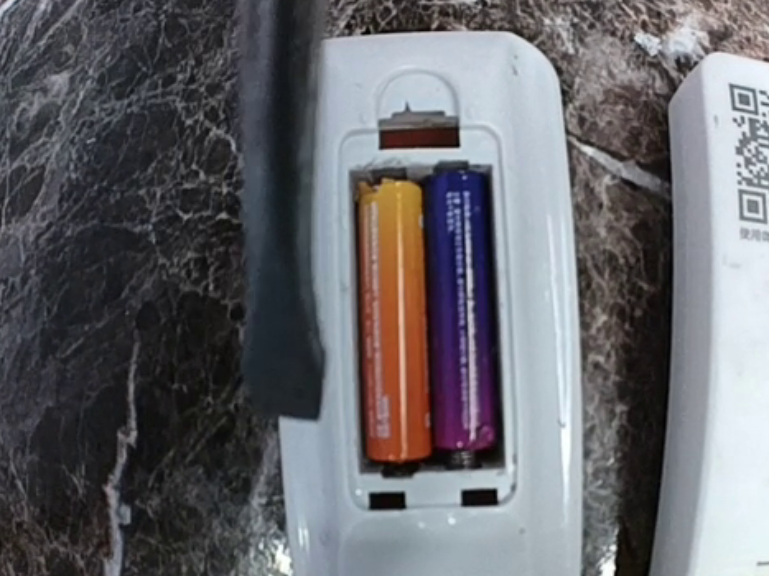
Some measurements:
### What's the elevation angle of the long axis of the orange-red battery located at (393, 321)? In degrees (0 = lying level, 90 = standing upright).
1 degree

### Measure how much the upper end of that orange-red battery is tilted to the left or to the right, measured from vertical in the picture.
2 degrees left

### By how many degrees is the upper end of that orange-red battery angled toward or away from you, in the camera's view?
6 degrees away

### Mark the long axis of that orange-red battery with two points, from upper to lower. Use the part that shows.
(389, 179) and (399, 463)

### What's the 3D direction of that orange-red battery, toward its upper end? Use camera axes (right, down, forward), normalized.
x=-0.03, y=-0.99, z=0.16

